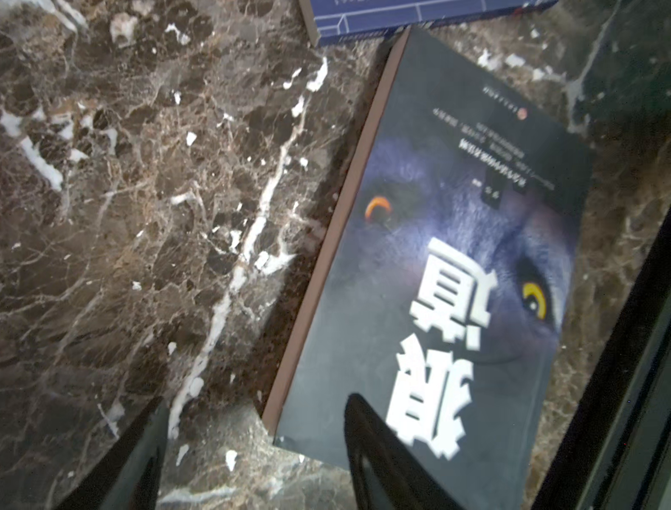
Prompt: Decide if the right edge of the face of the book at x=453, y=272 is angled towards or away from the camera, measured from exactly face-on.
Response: Away from the camera.

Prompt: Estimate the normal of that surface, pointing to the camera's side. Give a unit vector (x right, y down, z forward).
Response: [0.48, -0.06, -0.87]

